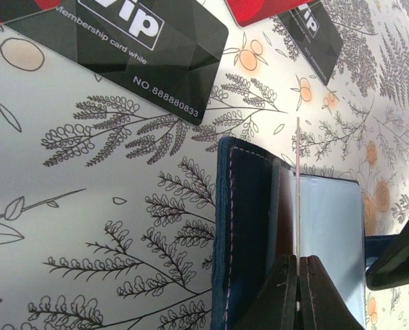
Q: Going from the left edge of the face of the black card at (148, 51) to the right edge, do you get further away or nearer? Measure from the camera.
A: further away
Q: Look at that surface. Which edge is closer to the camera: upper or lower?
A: lower
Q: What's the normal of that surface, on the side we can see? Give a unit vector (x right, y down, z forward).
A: [0.55, -0.11, -0.83]
